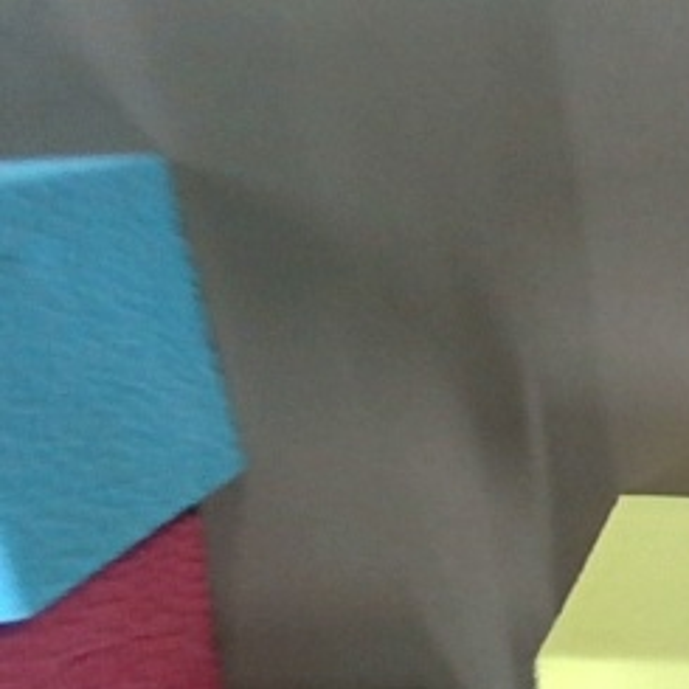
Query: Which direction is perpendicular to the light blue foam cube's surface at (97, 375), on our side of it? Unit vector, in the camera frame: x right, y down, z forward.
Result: x=0.89, y=-0.09, z=-0.44
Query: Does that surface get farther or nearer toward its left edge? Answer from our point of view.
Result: nearer
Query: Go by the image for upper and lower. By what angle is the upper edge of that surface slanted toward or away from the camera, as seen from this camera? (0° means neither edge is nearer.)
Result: 9° away from the camera
